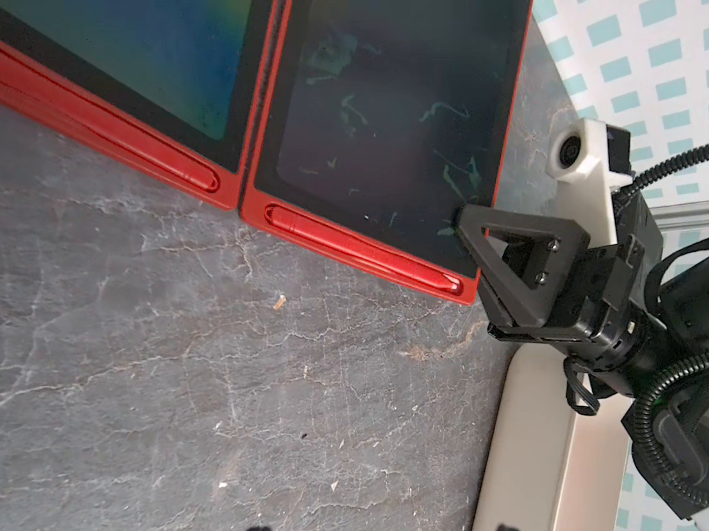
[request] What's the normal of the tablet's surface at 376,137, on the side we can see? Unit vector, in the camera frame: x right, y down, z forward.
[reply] (0.46, 0.00, -0.89)
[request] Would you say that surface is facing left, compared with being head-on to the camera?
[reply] no
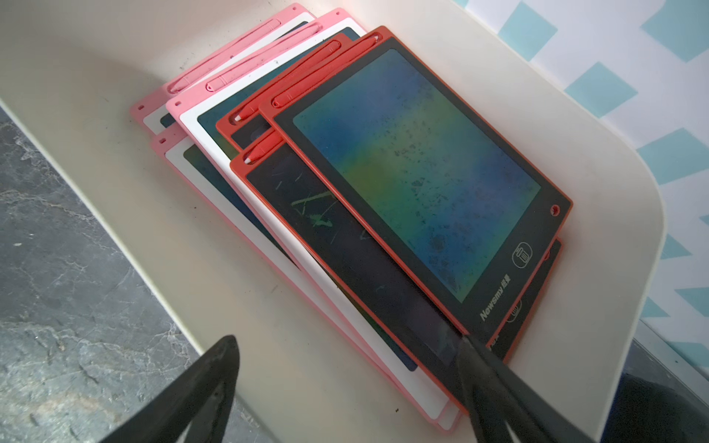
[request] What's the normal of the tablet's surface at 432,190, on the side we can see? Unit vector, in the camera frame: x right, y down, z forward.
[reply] (0.17, -0.28, -0.94)
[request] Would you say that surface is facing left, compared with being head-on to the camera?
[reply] no
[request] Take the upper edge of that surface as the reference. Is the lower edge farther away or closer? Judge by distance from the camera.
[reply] closer
